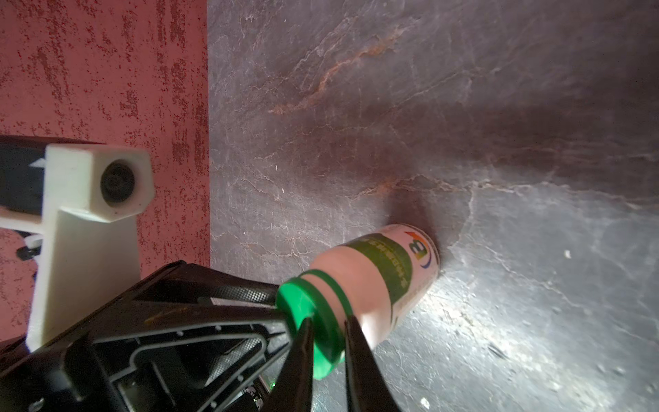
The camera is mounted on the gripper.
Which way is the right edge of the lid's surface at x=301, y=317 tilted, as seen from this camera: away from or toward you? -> toward
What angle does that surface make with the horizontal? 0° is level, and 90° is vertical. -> 4 degrees
